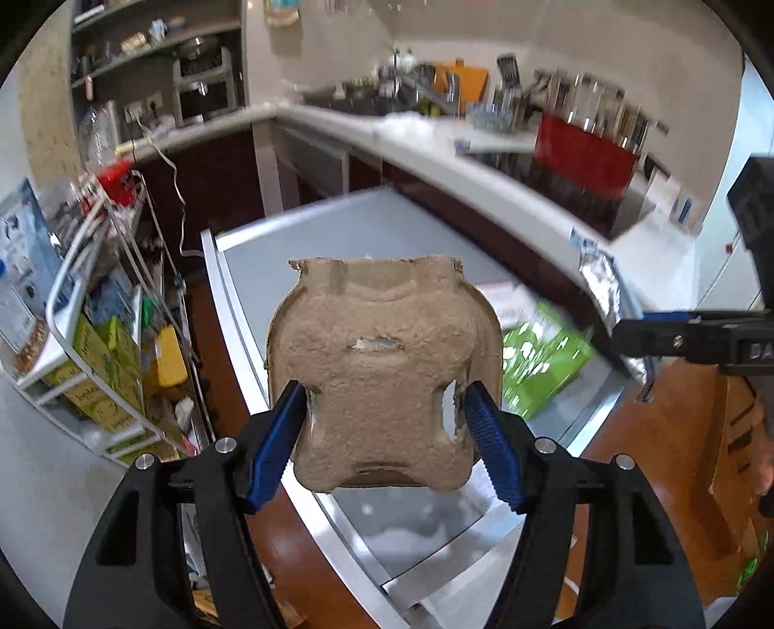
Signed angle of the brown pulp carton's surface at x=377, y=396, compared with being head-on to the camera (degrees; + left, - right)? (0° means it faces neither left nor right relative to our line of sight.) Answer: 5
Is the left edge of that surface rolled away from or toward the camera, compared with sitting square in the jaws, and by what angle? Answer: away from the camera by 4 deg
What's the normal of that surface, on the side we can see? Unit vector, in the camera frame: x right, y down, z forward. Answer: x=-0.05, y=-0.19, z=-0.98
